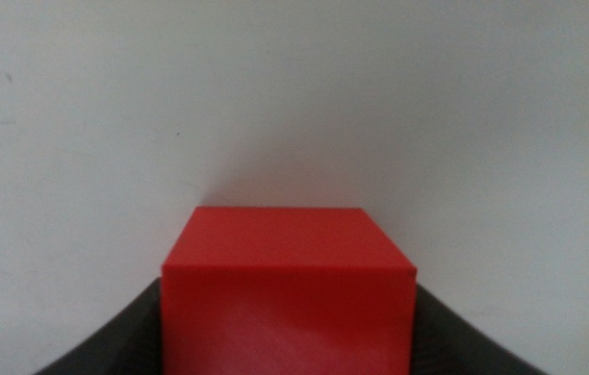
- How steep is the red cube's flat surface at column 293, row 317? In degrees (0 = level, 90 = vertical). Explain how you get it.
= Normal (right, down, forward): [0.13, 0.14, -0.98]
Up: [0.07, 0.22, -0.97]
Result: 6 degrees
